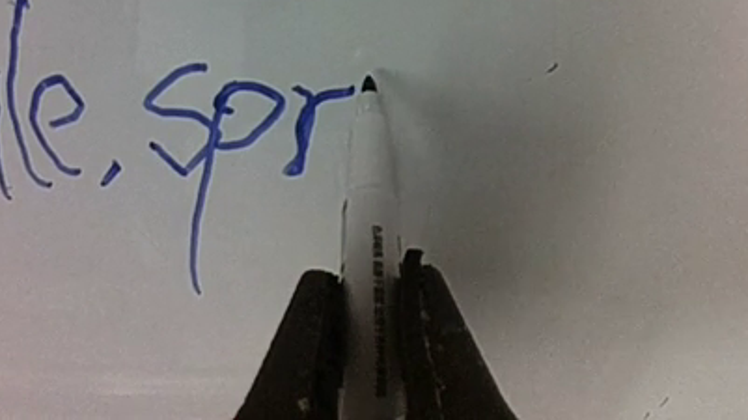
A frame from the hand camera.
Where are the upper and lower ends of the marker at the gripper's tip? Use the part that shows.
(x=368, y=75) and (x=374, y=419)
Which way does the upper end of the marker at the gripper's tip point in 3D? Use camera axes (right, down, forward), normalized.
[-0.01, -0.60, 0.80]
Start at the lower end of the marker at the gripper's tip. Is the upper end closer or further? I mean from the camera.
further
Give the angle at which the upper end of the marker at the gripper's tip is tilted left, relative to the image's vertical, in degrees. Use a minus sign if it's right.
1
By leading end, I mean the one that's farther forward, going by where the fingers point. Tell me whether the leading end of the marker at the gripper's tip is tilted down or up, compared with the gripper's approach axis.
down
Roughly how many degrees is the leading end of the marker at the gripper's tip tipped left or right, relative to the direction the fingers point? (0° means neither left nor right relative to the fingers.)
0 degrees
